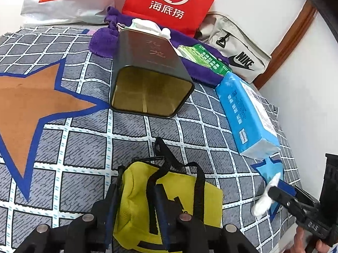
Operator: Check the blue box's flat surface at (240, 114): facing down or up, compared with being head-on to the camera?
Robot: up
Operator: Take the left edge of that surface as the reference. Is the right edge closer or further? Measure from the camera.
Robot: closer
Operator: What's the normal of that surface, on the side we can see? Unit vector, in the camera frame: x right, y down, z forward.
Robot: [-0.92, -0.16, -0.36]
